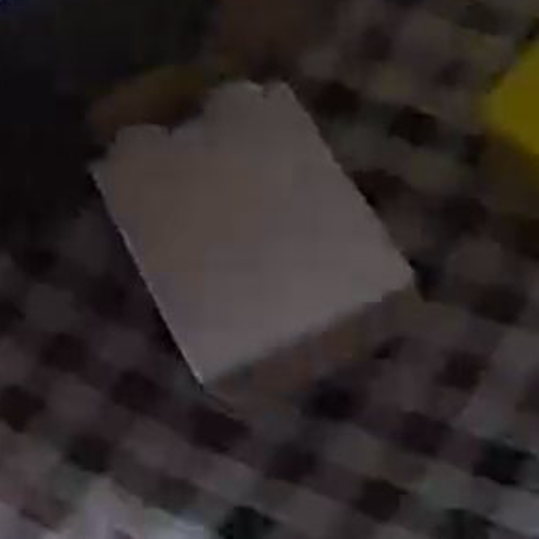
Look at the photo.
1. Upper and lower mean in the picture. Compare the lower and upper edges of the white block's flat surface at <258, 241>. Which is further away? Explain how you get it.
Normal (right, down, forward): (-0.14, -0.26, -0.96)
Result: the upper edge
